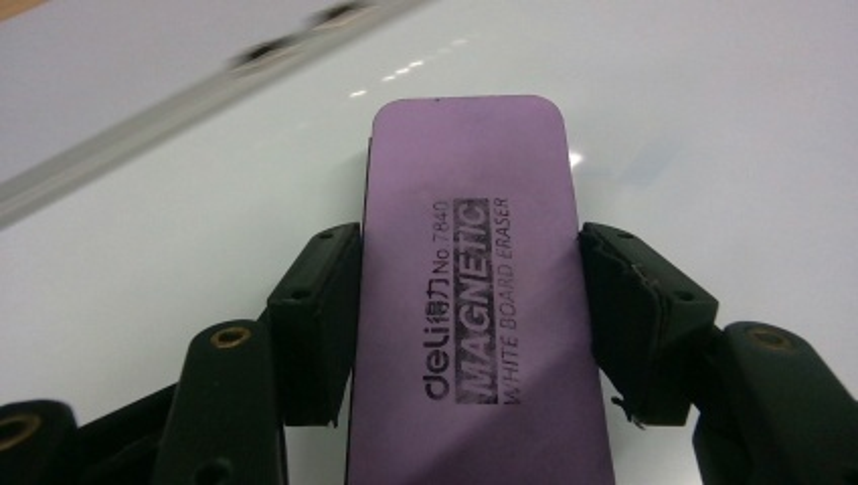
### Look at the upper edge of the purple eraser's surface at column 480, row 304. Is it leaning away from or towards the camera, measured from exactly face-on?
Away.

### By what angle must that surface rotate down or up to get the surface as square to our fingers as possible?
Turn it down by 42 degrees.

